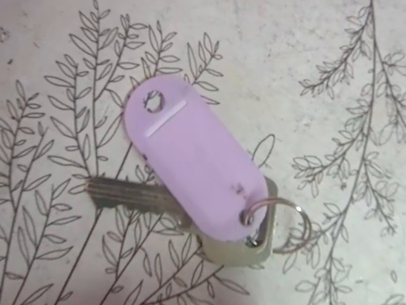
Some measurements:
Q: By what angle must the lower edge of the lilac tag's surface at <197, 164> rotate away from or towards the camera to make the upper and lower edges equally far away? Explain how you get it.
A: Normal (right, down, forward): x=0.02, y=-0.10, z=-1.00
Result: Turn it away from the camera by 4 degrees
